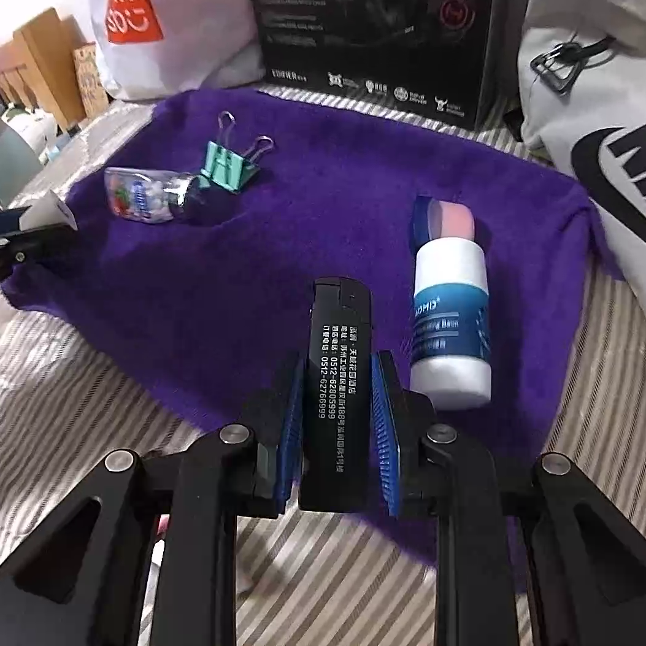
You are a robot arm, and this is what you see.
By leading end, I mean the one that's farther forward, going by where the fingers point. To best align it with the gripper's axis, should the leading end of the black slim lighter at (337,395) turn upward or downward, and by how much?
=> Turn it 44 deg down
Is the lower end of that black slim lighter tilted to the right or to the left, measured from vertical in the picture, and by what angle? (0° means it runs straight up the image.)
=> 3 deg left
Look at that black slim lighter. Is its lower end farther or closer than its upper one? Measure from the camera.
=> Closer
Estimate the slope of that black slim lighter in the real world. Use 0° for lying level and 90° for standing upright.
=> 3 deg
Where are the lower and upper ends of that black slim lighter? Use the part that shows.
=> (330,511) and (343,277)
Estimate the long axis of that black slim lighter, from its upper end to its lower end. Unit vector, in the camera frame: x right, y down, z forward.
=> [-0.07, 0.92, -0.38]
